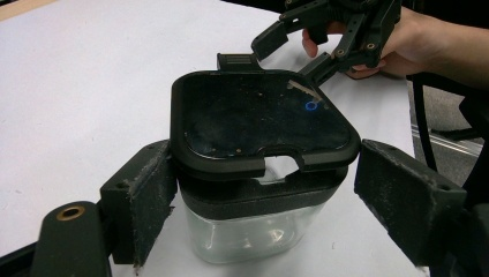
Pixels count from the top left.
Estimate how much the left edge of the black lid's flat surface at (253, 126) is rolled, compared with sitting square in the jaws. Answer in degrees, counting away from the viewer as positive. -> -5
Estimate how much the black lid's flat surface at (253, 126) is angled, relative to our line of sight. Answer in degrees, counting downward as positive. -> -46
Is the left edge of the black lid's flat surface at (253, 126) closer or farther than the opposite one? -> Closer.
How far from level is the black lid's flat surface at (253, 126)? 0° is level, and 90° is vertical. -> 2°.
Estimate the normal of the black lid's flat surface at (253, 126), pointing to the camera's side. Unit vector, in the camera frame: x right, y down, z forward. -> (0.08, -0.68, -0.72)
